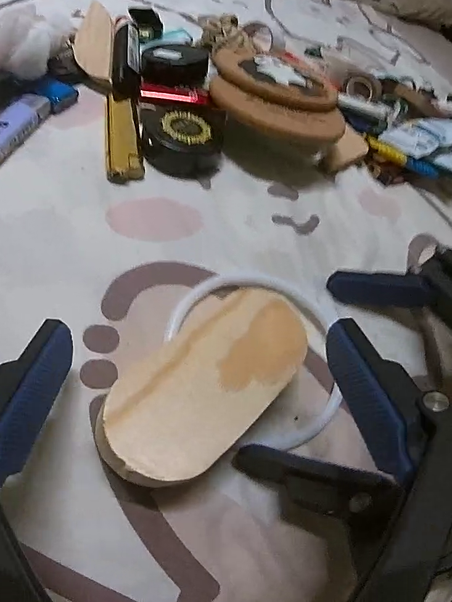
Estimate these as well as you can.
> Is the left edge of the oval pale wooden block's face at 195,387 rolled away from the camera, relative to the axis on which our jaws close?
No.
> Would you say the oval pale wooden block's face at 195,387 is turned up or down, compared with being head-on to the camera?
Up.
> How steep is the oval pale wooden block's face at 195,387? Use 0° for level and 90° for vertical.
1 degree.
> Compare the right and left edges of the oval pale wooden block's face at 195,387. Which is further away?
The right edge.
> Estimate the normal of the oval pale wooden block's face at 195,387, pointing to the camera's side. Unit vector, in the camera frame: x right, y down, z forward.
[0.34, -0.50, -0.79]
